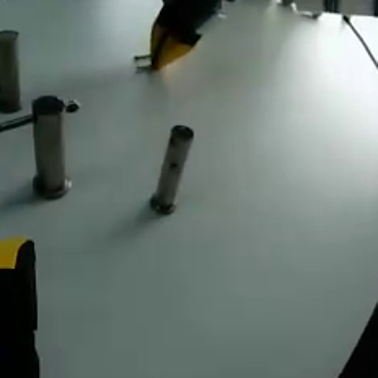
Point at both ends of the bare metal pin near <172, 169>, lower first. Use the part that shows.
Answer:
<160, 213> and <184, 126>
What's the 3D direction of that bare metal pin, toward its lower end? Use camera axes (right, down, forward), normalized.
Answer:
(-0.23, 0.66, 0.72)
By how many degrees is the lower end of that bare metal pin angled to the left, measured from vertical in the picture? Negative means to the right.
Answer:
16
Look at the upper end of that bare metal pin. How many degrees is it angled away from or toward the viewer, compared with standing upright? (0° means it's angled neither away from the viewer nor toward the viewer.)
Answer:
toward by 1 degree
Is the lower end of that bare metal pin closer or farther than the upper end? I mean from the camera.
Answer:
farther
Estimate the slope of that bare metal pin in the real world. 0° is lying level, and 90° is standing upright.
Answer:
89 degrees
